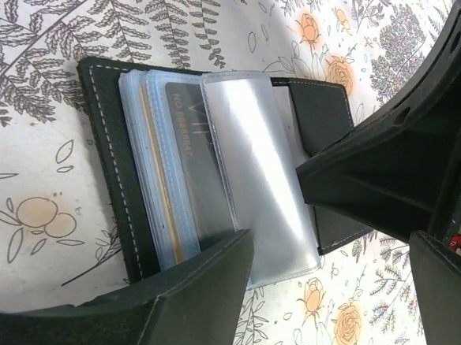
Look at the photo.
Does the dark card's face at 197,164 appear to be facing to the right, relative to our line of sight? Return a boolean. True
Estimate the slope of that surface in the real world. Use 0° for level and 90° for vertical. 10°.
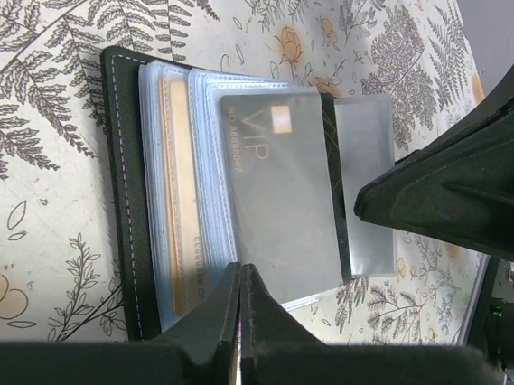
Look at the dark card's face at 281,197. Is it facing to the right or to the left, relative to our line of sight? Right.
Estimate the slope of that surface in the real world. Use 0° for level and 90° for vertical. 15°.
